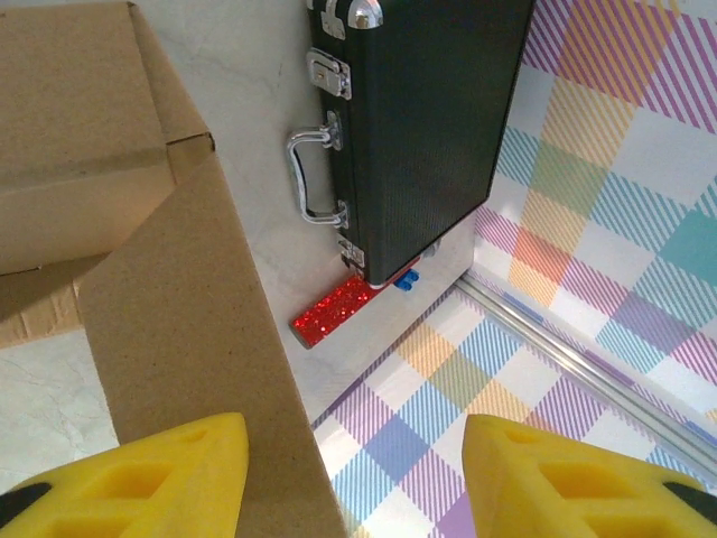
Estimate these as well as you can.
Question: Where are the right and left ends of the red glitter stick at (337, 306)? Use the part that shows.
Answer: (376, 275) and (298, 338)

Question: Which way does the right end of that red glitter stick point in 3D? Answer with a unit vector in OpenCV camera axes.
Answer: x=0.76, y=-0.60, z=0.26

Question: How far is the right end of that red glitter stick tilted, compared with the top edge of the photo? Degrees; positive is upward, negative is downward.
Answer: 39

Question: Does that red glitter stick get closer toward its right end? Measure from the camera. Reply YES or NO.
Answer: NO

